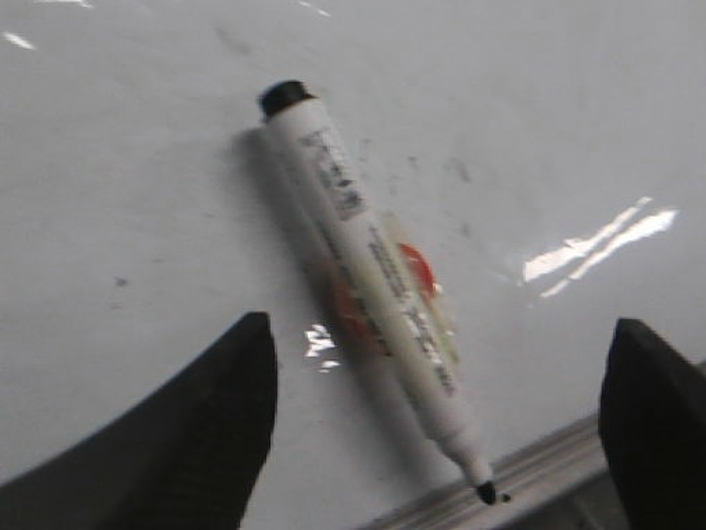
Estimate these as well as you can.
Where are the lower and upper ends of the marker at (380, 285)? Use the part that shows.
(493, 503) and (275, 85)
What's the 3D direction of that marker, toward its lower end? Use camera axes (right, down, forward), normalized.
(0.46, 0.87, 0.14)
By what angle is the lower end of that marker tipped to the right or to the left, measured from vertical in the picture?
To the right by 27°.
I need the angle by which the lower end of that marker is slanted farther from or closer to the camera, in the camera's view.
Farther from the camera by 12°.
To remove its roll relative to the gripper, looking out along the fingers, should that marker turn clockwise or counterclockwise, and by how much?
Turn it clockwise by 30°.
